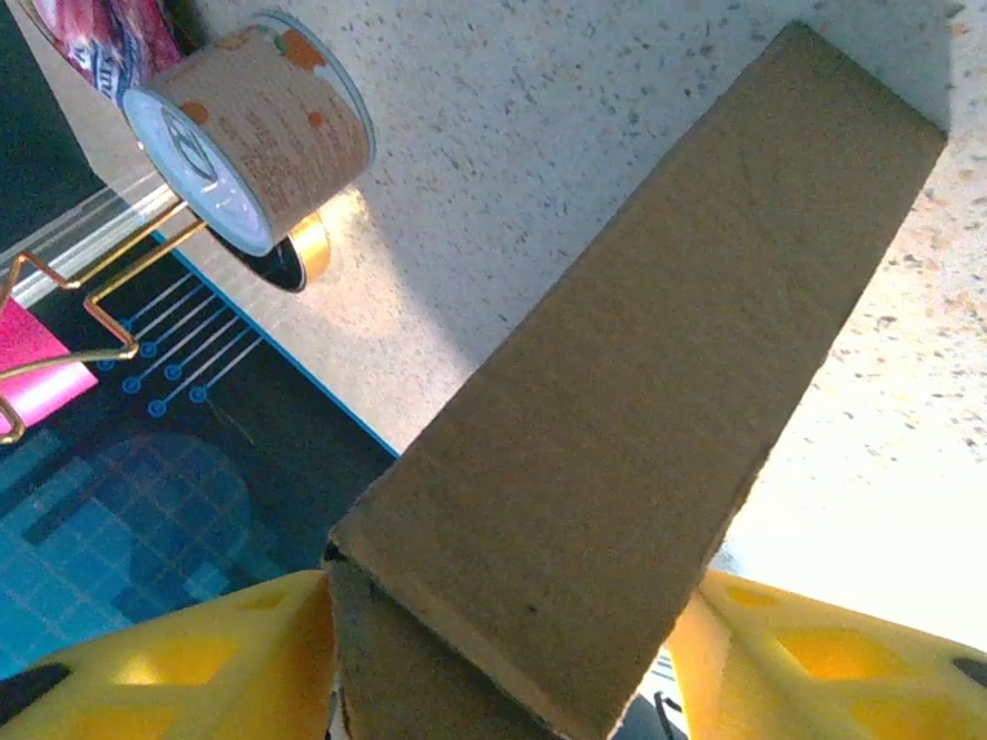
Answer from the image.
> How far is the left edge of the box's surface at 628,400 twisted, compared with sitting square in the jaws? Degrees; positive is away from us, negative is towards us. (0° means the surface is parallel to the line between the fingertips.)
-14
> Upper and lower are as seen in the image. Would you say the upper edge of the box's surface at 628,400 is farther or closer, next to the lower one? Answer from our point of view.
farther
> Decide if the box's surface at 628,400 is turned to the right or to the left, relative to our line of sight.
to the right
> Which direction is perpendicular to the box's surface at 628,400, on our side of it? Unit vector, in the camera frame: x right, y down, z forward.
x=0.22, y=-0.38, z=-0.90
